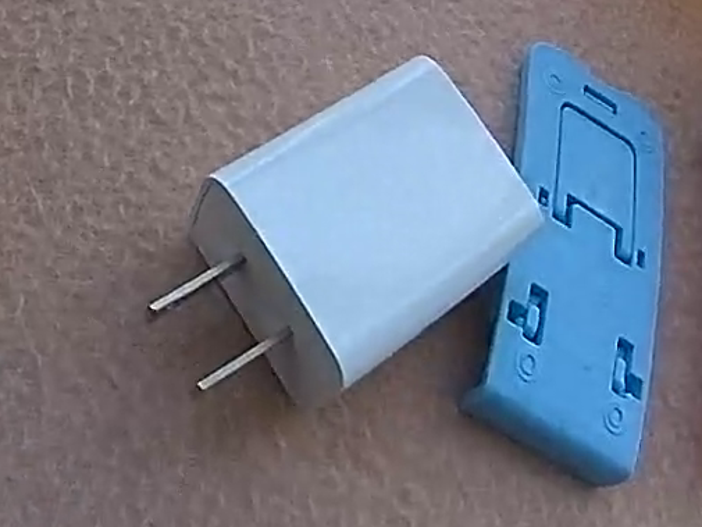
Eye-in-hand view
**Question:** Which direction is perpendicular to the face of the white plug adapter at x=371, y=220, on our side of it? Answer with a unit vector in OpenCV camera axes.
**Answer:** [0.37, -0.33, -0.87]

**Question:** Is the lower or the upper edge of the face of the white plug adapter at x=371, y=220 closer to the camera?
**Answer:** lower

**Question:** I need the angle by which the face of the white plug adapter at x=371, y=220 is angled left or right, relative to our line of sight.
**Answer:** right by 25°

